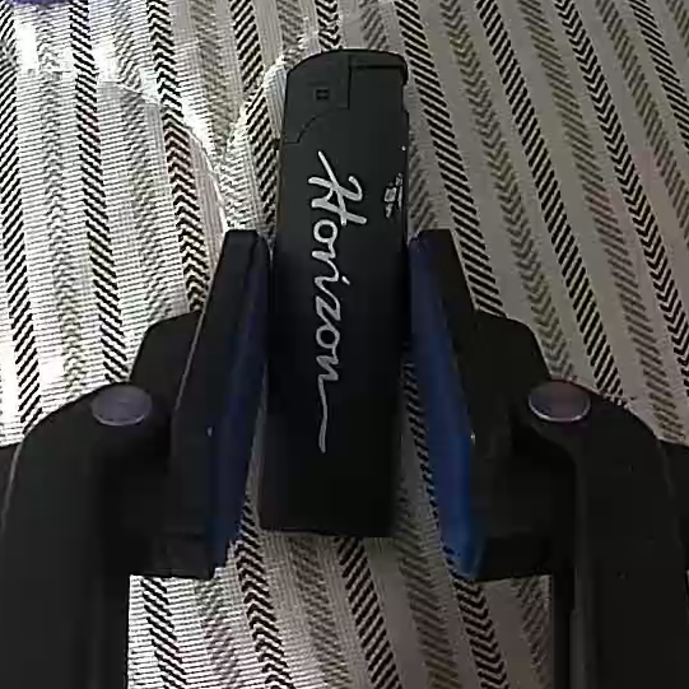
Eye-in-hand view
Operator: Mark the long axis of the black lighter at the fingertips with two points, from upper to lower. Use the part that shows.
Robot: (345, 50) and (327, 535)
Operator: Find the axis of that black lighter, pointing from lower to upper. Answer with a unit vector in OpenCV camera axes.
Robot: (0.03, -1.00, 0.02)
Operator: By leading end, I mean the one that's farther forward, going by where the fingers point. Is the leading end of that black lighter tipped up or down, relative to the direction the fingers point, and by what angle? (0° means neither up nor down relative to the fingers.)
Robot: 52° up
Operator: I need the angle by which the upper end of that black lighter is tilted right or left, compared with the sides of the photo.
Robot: 2° right
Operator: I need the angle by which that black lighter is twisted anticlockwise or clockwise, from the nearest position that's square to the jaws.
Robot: 3° clockwise
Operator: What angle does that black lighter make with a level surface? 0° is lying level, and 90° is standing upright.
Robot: 5°
